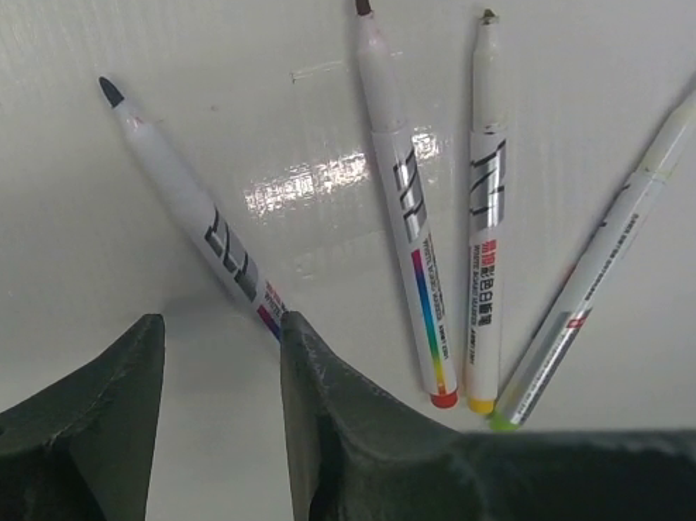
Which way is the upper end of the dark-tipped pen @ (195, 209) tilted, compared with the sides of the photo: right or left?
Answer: Left
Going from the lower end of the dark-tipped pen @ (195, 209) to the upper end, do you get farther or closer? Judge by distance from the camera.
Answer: Closer
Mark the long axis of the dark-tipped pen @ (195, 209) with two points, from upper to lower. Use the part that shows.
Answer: (102, 76) and (284, 337)
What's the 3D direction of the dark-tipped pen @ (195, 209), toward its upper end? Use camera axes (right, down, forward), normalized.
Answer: (-0.42, -0.73, -0.54)
